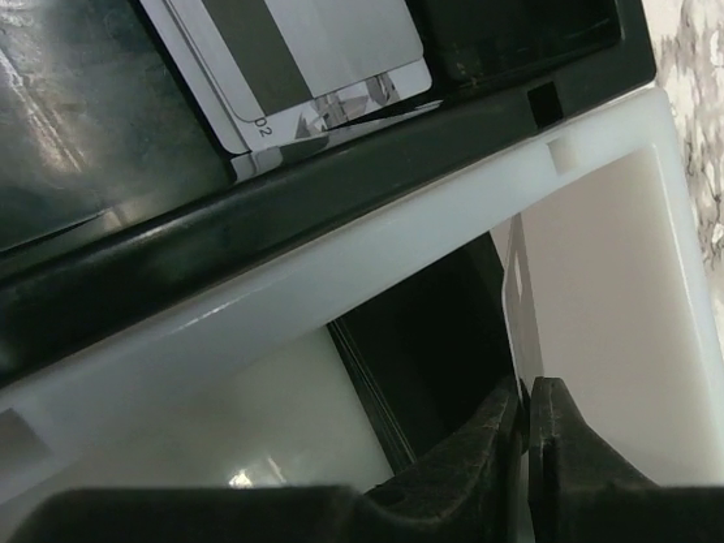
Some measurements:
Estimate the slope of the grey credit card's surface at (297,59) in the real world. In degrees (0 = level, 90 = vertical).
1°.
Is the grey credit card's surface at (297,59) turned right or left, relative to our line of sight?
Right.
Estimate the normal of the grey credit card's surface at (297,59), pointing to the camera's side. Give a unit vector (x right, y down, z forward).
[0.40, 0.05, -0.92]
